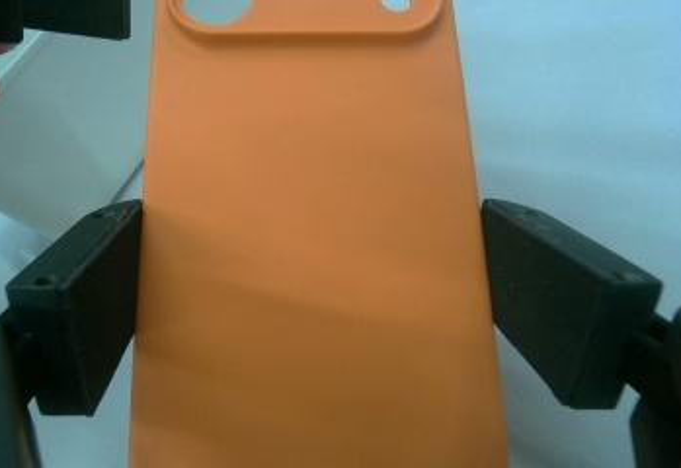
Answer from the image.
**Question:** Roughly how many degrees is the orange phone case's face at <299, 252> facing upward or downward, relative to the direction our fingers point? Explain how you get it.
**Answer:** Normal (right, down, forward): x=0.11, y=-0.18, z=-0.98
Fingers: x=-0.14, y=-0.29, z=0.95
Result: 27 degrees up

